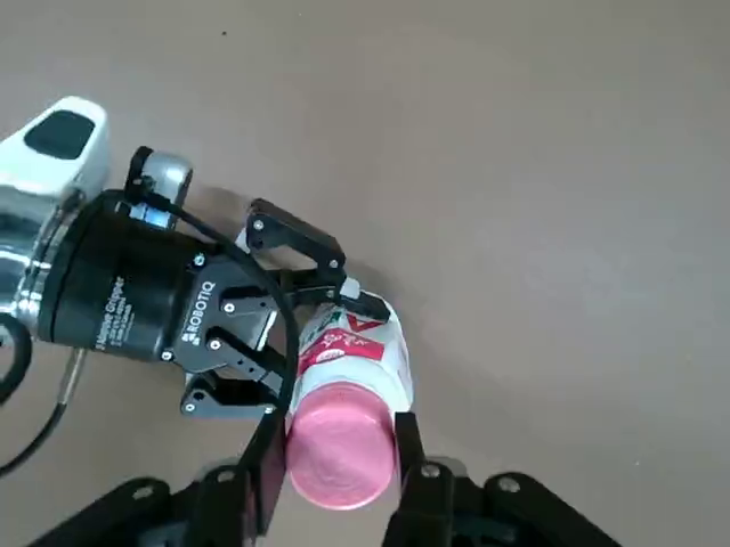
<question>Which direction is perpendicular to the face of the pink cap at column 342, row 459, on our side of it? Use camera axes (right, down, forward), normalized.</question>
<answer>[-0.01, -0.05, -1.00]</answer>
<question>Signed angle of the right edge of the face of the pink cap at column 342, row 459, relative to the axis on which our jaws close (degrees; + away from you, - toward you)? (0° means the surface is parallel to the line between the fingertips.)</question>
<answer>0</answer>
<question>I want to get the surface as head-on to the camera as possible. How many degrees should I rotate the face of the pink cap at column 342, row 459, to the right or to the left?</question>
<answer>turn it to the right by 3°</answer>
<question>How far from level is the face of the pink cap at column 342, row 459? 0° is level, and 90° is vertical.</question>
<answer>3°</answer>
